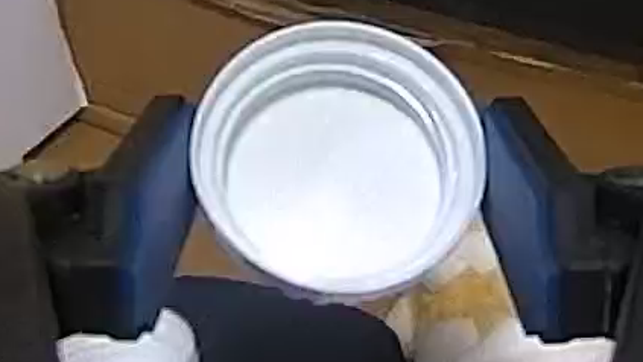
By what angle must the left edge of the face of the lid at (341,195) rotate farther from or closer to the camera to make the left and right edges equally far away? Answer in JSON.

{"turn": "farther", "degrees": 1}

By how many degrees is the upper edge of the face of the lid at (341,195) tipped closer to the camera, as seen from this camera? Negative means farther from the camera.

-21

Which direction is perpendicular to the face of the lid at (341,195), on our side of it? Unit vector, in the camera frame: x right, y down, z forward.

[0.00, -0.37, -0.93]

